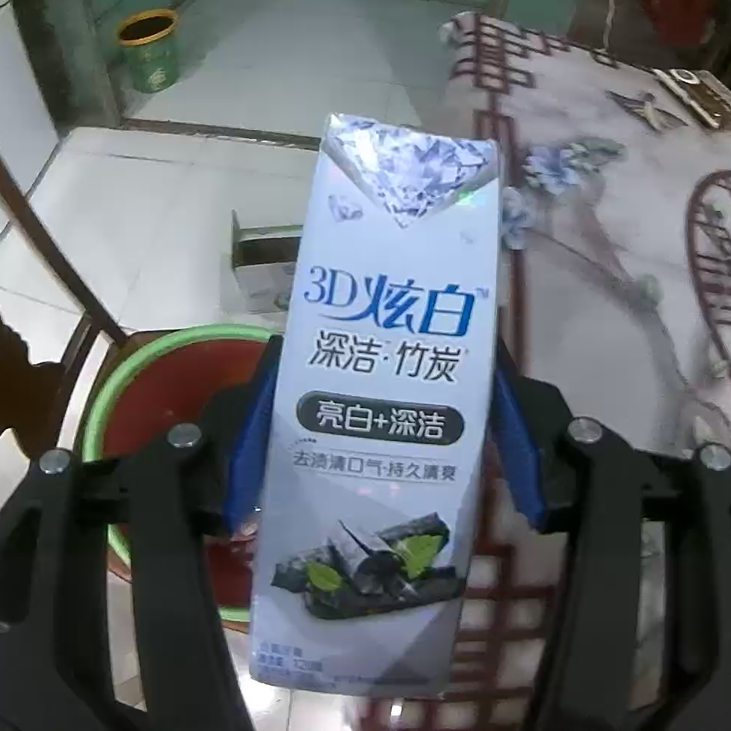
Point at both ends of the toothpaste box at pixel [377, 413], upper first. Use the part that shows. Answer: [405, 121] and [346, 695]
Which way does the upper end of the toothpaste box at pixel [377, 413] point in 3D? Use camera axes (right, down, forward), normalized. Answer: x=0.11, y=-0.99, z=0.08
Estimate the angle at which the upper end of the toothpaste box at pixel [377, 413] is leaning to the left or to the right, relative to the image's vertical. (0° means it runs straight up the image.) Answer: To the right by 6°.
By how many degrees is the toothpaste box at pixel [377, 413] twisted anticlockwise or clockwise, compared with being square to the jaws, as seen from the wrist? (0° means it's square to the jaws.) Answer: Clockwise by 7°.
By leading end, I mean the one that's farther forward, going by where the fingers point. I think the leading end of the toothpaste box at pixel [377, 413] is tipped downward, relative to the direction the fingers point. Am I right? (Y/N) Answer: N
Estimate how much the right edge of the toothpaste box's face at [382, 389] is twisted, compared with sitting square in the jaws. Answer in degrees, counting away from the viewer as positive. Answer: 6
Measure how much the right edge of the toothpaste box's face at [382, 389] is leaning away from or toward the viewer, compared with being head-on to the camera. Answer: Away from the viewer by 6°.
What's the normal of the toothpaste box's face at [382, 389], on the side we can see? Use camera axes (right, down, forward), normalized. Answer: x=0.07, y=-0.07, z=-1.00
